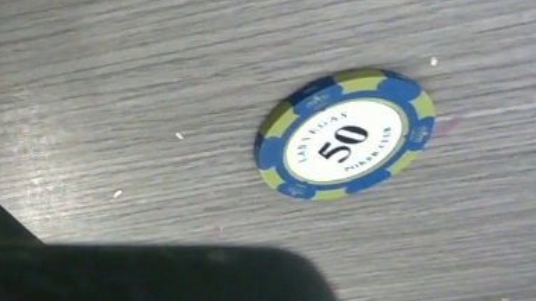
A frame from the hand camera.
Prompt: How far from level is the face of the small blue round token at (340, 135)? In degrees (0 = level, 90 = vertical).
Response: 0 degrees.

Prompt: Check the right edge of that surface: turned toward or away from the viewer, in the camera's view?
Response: Away.

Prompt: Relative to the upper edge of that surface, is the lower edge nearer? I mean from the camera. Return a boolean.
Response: False

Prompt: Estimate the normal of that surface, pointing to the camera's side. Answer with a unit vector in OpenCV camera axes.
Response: [0.36, 0.67, -0.65]

